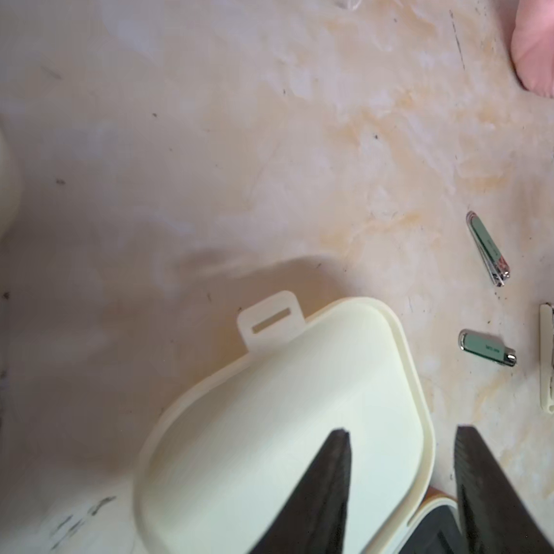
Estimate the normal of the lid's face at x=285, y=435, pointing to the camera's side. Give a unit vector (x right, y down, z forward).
(0.33, -0.11, -0.94)
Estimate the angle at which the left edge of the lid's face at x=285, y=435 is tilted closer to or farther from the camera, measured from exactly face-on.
Closer by 22°.
